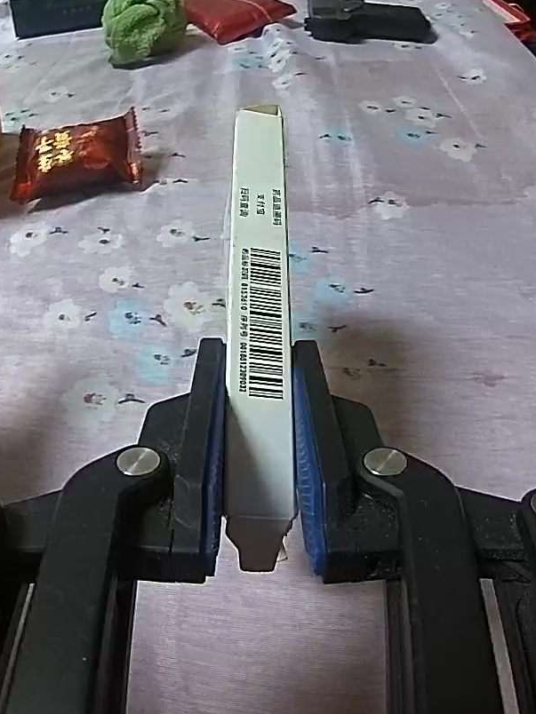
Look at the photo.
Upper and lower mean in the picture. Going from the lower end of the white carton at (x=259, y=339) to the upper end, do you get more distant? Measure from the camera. Yep
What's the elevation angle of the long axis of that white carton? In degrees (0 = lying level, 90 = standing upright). 12 degrees
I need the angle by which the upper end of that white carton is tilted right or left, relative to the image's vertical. 1 degree left
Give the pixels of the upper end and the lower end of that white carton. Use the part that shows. (x=256, y=106) and (x=261, y=570)
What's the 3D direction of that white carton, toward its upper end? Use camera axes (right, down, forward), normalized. [-0.02, -0.91, 0.41]
